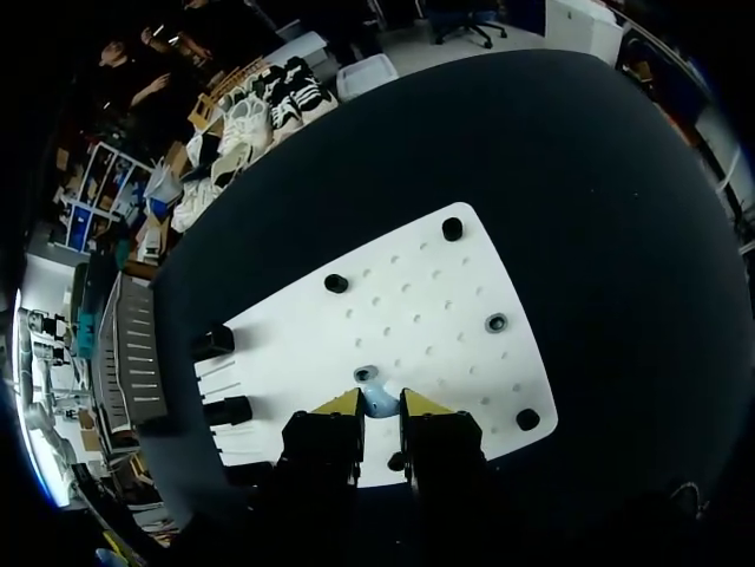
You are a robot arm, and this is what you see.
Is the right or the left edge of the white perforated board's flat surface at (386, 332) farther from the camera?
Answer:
left
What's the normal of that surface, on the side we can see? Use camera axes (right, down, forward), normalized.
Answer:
[-0.32, -0.20, -0.93]
